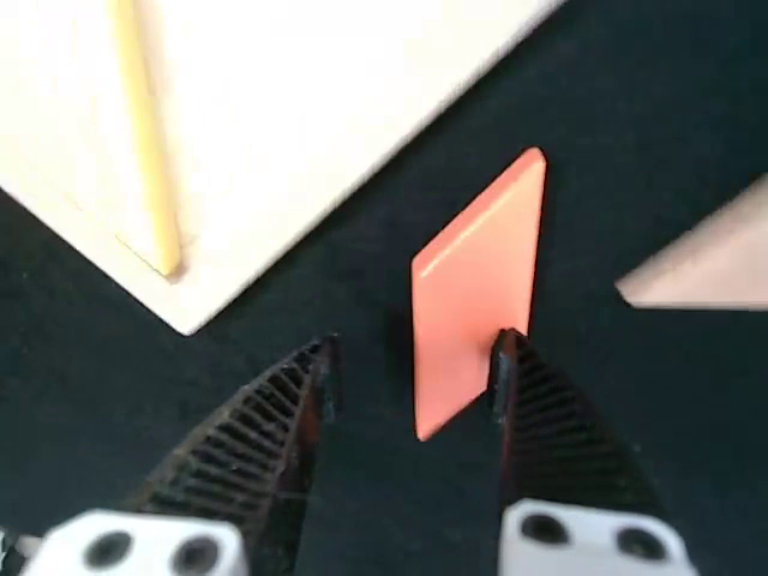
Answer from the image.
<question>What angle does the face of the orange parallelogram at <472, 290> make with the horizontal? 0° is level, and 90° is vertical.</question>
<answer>7 degrees</answer>
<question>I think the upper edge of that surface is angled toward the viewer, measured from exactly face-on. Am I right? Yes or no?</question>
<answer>yes</answer>
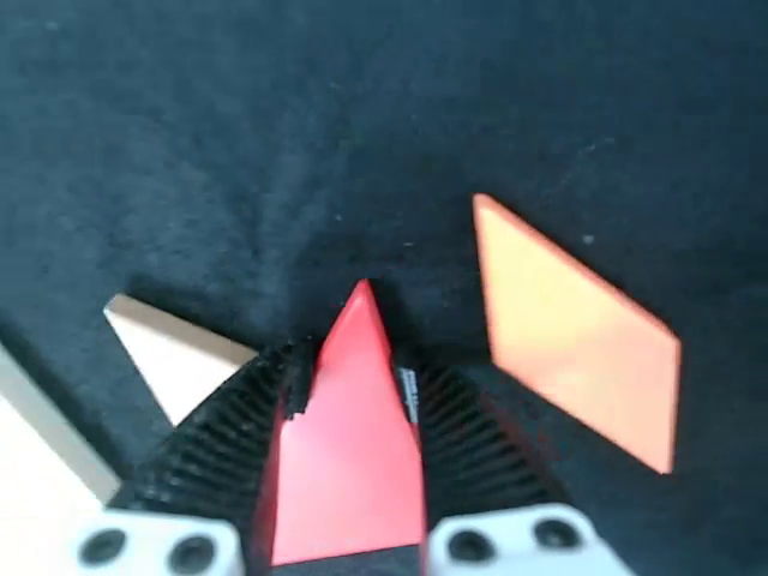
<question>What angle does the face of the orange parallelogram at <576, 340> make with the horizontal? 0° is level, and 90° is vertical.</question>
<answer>2 degrees</answer>
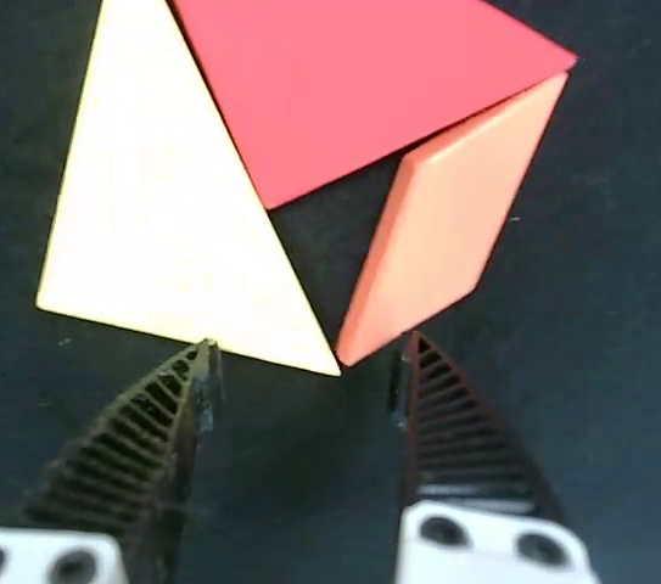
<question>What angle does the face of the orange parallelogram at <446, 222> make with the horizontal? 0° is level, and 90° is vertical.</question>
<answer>5 degrees</answer>
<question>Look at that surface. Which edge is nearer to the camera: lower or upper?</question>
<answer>upper</answer>
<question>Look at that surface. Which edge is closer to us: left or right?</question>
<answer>left</answer>
